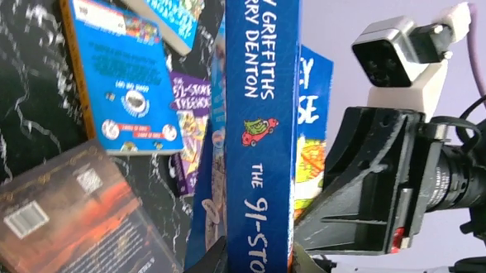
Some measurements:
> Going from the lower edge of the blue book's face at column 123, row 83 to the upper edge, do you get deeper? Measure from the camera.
yes
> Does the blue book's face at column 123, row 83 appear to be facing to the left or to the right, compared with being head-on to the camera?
right
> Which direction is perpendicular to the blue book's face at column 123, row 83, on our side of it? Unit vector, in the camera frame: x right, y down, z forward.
x=0.76, y=-0.28, z=-0.59
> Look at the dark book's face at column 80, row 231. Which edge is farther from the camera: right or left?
right
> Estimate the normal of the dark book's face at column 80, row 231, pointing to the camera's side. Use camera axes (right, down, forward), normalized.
x=0.77, y=-0.25, z=-0.58
